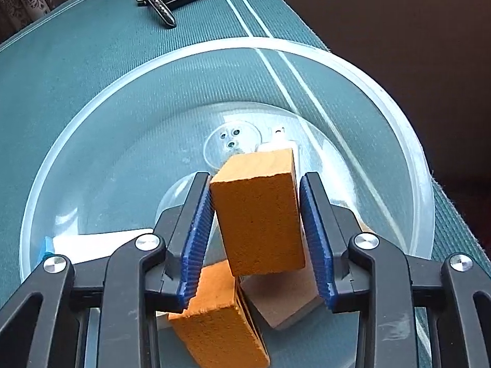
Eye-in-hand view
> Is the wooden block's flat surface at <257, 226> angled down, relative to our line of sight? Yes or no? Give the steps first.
Normal (right, down, forward): [-0.10, 0.30, -0.95]
Result: Yes.
